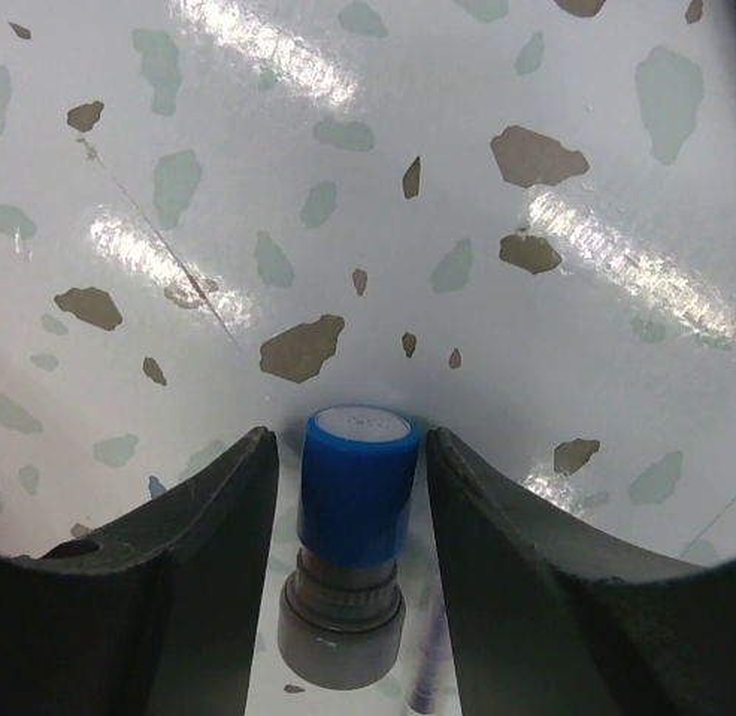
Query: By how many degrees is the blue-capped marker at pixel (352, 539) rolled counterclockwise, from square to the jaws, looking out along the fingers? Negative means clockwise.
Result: -8
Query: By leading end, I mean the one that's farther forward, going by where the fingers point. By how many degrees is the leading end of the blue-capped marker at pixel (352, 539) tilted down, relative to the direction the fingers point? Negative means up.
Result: -53
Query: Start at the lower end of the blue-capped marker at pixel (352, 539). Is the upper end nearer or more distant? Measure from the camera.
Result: Nearer
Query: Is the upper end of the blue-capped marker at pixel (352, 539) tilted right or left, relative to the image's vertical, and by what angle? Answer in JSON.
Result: {"direction": "right", "degrees": 7}
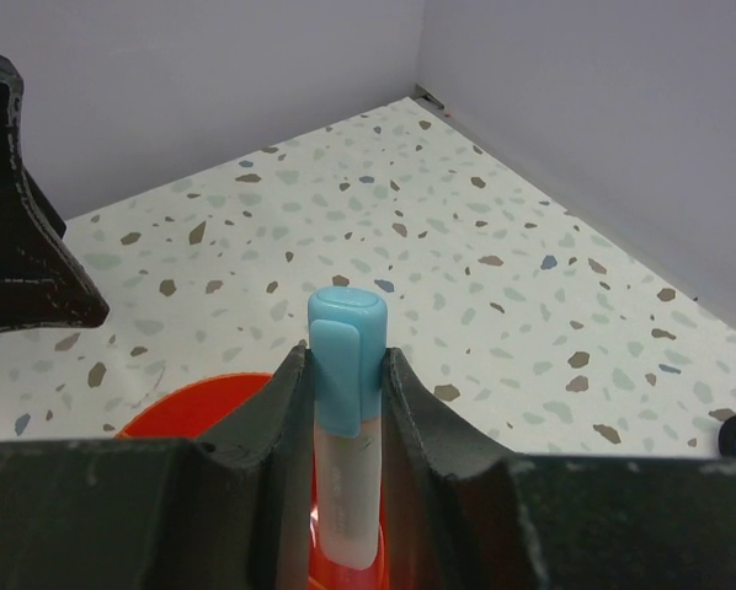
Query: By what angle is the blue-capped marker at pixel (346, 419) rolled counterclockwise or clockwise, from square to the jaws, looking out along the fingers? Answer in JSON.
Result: {"direction": "none", "degrees": 0}
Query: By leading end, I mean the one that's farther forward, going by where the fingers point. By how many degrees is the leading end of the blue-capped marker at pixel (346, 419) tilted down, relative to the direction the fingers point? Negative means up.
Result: -70
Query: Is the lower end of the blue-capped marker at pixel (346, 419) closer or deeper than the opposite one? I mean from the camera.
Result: Deeper
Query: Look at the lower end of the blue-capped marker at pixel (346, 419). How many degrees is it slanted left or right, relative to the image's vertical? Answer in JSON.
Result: {"direction": "none", "degrees": 0}
